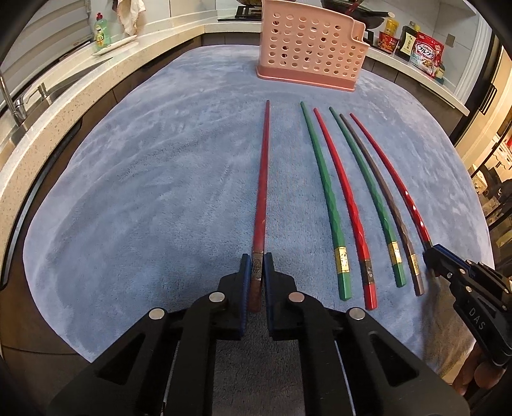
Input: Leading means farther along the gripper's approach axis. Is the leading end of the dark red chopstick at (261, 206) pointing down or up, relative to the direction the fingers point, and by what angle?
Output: 45 degrees up
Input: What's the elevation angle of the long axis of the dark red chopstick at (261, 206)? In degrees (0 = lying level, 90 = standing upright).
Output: 0 degrees
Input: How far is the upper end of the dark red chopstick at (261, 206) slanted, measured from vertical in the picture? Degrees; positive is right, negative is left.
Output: 4
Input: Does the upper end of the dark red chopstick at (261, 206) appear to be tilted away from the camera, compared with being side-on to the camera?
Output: yes
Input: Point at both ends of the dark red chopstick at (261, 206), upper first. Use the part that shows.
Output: (268, 100) and (253, 312)
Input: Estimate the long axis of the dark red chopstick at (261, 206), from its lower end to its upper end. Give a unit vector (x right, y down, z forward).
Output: x=0.08, y=-0.86, z=0.50
